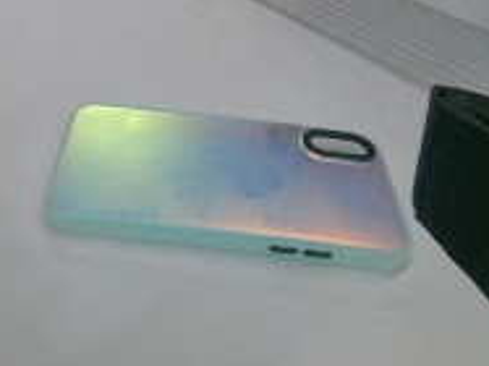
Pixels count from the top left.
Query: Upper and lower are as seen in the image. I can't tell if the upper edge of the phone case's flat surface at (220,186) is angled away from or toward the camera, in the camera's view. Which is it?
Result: away
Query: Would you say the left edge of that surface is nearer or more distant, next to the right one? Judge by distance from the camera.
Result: nearer
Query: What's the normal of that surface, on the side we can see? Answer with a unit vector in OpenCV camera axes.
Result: (0.15, -0.69, -0.70)
